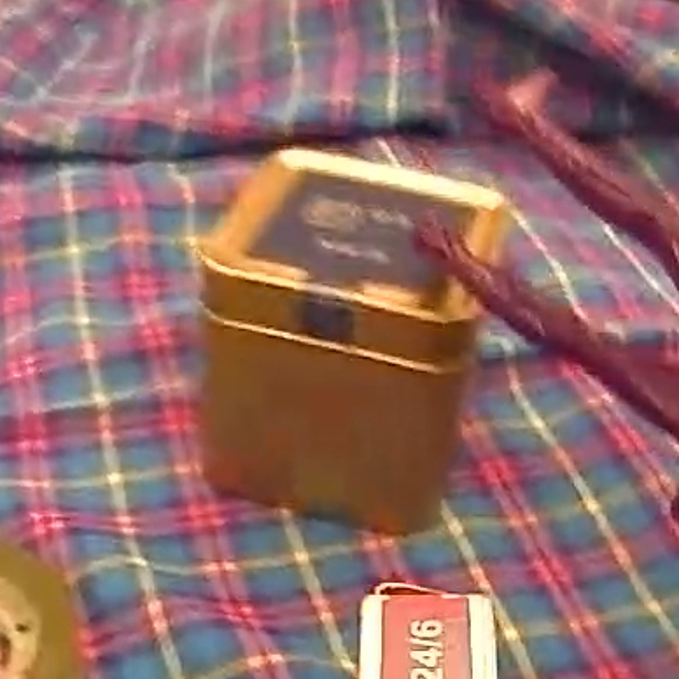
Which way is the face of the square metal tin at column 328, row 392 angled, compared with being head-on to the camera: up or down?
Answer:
down
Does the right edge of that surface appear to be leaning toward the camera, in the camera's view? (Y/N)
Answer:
Y
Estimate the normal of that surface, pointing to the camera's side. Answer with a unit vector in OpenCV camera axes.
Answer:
[-0.26, 0.52, -0.81]
